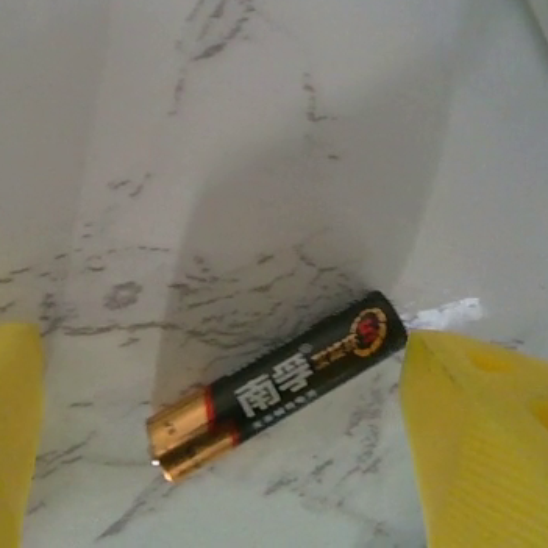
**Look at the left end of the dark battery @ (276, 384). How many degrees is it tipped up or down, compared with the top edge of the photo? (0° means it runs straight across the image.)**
down by 31°

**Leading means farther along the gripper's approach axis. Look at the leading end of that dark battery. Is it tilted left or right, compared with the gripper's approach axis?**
right

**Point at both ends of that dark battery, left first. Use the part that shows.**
(150, 458) and (397, 312)

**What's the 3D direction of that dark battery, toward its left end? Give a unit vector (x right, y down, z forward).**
[-0.86, 0.50, -0.03]

